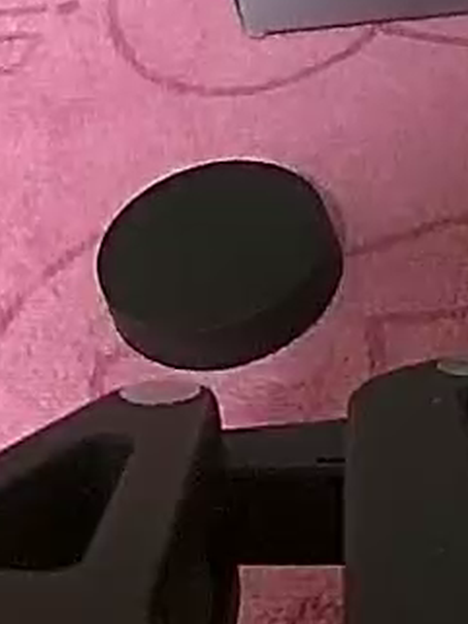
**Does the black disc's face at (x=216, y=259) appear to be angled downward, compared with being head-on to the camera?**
no

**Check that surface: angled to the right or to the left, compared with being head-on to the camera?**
to the left

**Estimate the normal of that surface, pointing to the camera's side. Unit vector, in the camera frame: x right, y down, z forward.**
(-0.28, -0.69, -0.67)

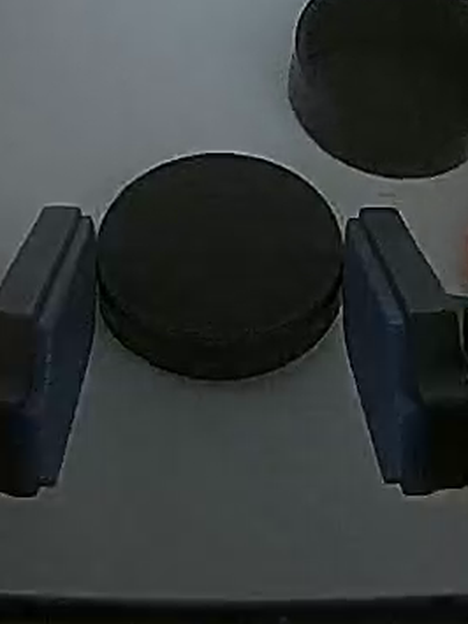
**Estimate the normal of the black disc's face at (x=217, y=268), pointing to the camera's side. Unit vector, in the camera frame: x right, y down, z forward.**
(0.09, -0.42, -0.90)

